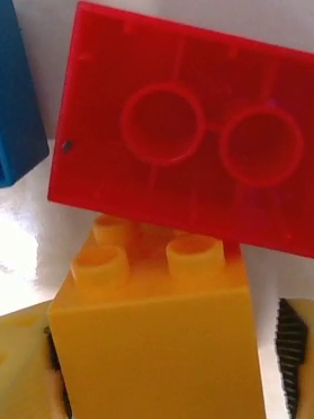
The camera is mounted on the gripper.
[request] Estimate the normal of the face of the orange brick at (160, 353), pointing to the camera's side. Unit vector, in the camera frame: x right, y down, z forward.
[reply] x=-0.06, y=0.34, z=-0.94
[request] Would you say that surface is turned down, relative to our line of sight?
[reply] yes
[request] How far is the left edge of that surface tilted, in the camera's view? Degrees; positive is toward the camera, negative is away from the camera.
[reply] -3
